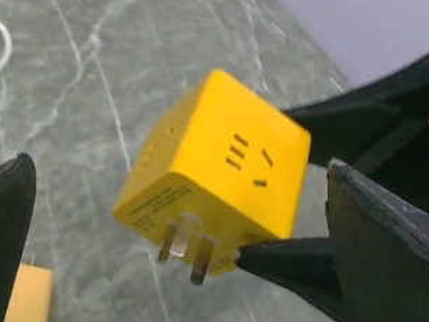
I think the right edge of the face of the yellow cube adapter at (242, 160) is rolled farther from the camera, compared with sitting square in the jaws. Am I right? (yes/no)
yes
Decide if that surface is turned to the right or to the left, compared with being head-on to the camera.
right
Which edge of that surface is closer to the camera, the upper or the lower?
lower
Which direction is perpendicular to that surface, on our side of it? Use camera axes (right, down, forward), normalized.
[0.53, -0.41, -0.74]
